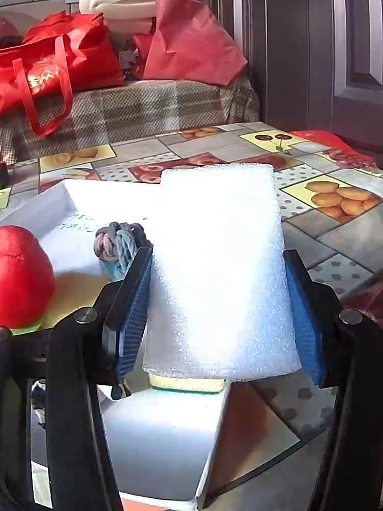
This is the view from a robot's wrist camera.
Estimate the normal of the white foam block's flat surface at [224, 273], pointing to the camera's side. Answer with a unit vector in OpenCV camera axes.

x=-0.09, y=-0.41, z=-0.91

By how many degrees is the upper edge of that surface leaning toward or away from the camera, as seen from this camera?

21° away.

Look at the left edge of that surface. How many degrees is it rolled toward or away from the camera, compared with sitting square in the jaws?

2° away.

